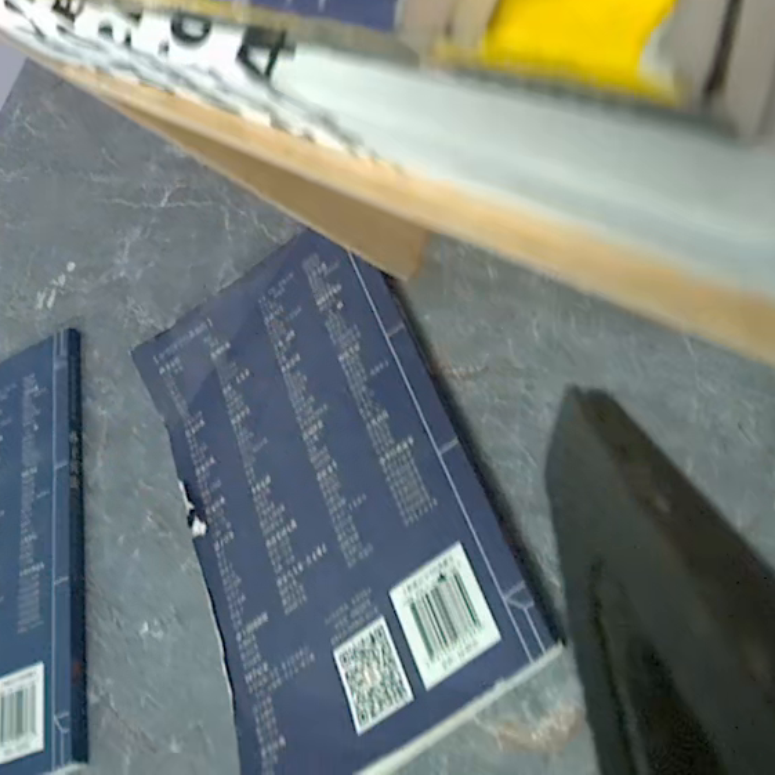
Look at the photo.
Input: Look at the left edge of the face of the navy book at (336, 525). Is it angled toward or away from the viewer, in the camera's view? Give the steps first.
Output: Normal (right, down, forward): x=-0.49, y=-0.23, z=-0.84
Result: away
